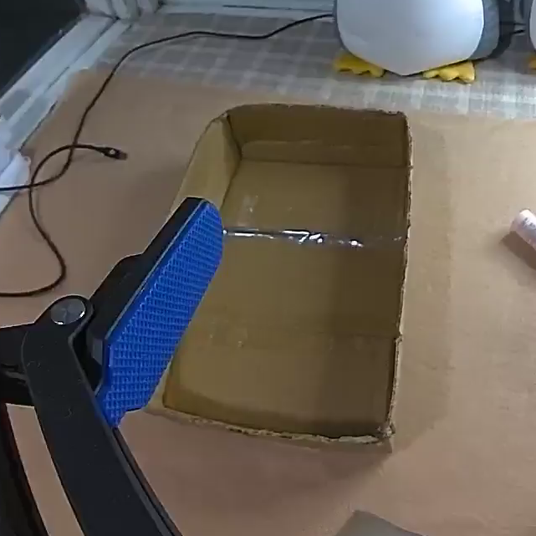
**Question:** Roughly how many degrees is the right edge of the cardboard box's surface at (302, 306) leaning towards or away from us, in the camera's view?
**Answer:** 11° towards us

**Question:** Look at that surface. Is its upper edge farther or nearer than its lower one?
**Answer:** farther

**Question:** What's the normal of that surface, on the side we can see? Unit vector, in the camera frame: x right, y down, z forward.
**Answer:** [-0.21, -0.51, -0.84]

